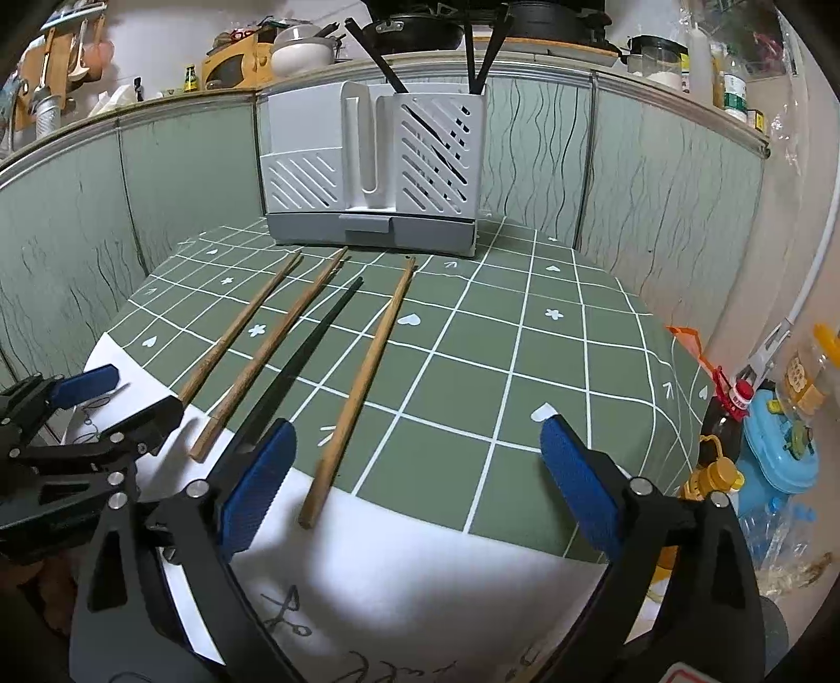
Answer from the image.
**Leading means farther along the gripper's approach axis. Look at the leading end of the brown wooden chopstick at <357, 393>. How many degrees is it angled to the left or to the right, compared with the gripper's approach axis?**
right by 11°

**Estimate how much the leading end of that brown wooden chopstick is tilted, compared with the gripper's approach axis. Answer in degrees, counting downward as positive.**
-23

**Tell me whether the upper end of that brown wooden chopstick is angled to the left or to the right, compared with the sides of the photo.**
right

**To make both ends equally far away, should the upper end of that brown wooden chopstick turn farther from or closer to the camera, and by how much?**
turn it closer to the camera by 48°

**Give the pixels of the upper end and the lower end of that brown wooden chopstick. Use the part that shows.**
<415, 257> and <304, 528>

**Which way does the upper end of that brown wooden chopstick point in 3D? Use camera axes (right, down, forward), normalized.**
x=0.17, y=-0.62, z=0.76

